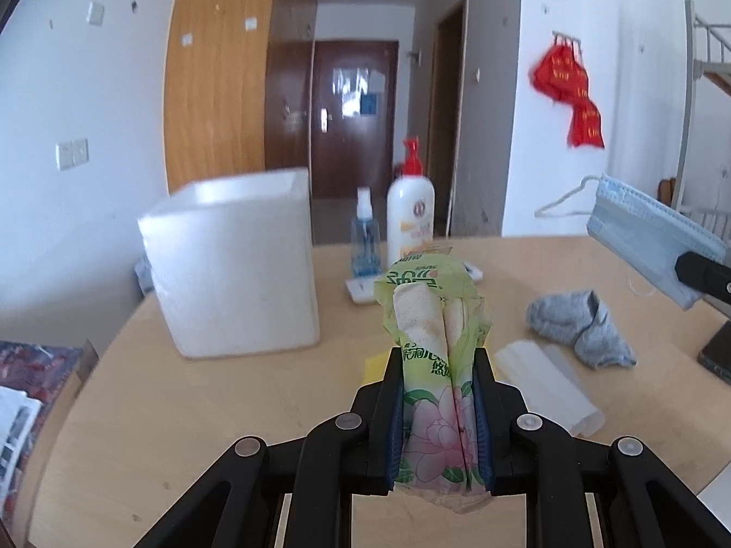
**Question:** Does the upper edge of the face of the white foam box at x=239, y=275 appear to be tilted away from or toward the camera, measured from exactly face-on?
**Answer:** toward the camera

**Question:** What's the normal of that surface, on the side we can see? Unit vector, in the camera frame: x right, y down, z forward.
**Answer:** [0.17, 0.44, -0.88]

